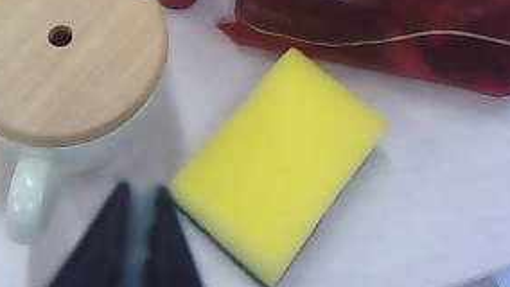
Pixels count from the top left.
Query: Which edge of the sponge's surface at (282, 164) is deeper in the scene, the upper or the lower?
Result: The upper edge
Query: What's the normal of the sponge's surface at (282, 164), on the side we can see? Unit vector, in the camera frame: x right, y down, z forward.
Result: (0.13, -0.34, -0.93)
